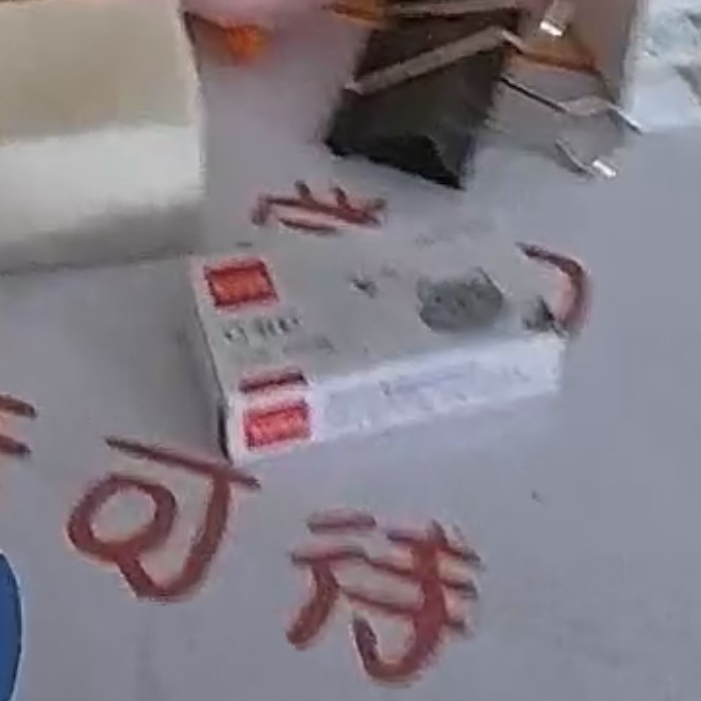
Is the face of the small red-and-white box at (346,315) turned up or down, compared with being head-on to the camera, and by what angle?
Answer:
up by 40°
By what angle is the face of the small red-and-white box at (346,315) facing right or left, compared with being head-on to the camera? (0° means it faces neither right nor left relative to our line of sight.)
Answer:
right by 3°
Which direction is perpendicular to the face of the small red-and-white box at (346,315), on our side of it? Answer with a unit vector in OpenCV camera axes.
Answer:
x=0.04, y=-0.62, z=-0.78
